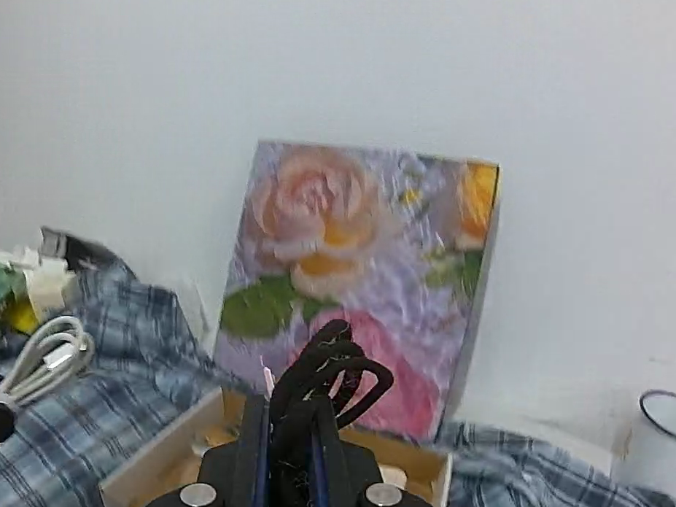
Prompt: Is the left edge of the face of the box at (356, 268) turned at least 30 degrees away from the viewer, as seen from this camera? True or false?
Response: false

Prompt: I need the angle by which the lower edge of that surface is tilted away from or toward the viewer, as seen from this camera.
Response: 5 degrees toward

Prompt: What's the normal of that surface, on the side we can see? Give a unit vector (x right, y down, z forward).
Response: (-0.39, -0.12, -0.91)

